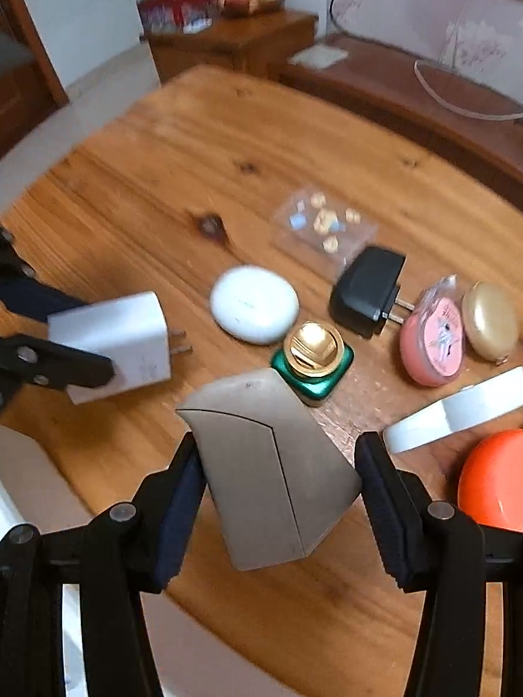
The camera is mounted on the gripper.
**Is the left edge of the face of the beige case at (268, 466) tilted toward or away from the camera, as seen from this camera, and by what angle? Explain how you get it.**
Normal (right, down, forward): (-0.02, -0.10, -0.99)
Result: 0 degrees

